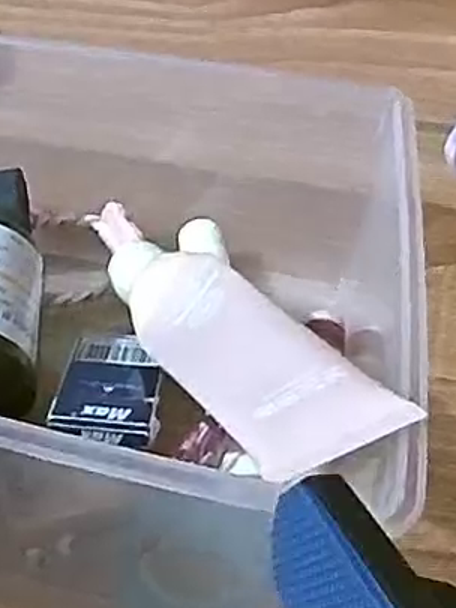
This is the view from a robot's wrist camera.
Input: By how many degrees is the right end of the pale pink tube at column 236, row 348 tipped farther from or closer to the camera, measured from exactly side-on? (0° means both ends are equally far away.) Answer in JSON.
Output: {"direction": "closer", "degrees": 64}
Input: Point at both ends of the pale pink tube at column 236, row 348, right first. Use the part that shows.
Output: column 372, row 483 and column 96, row 216
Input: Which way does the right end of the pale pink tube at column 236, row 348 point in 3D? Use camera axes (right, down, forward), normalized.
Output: (0.36, 0.30, -0.89)
